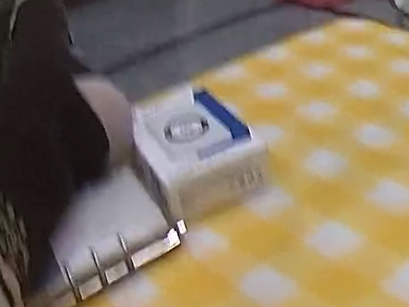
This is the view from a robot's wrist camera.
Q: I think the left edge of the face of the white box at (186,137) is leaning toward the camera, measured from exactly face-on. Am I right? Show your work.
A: Normal (right, down, forward): x=-0.12, y=-0.86, z=-0.50
Result: no
